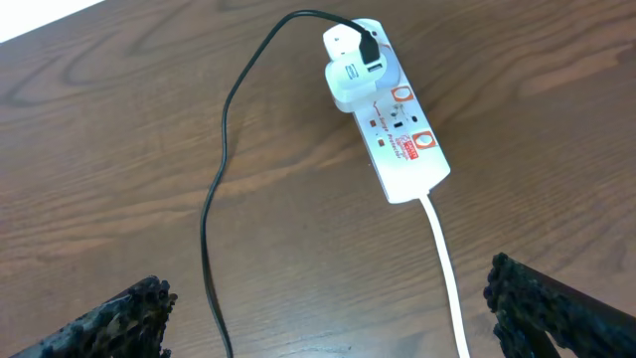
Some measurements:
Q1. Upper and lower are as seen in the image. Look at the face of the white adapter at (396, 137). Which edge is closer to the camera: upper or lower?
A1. the lower edge

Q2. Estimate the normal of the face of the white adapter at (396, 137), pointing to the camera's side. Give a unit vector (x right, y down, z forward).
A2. x=-0.14, y=-0.22, z=-0.97

